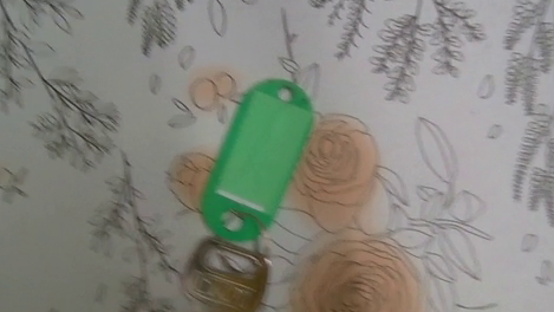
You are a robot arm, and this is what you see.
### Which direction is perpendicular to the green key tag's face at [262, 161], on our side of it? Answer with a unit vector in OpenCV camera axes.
x=-0.11, y=-0.08, z=-0.99

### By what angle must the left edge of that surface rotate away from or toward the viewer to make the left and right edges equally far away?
turn it toward the viewer by 8 degrees

